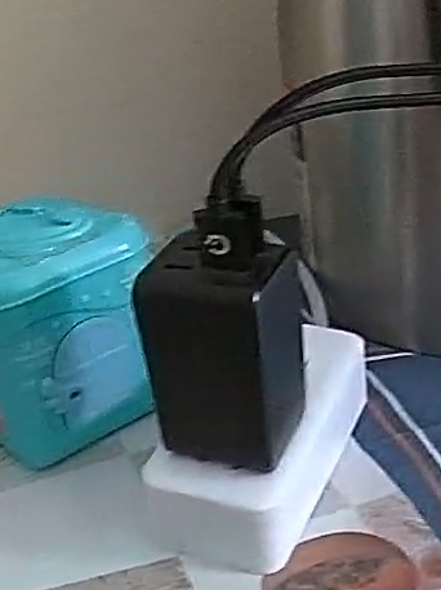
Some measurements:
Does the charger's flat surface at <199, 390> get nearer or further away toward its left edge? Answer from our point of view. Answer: Further away
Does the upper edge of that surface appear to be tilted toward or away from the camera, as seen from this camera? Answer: Toward the camera
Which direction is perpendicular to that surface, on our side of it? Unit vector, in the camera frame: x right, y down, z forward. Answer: (-0.32, 0.47, -0.82)
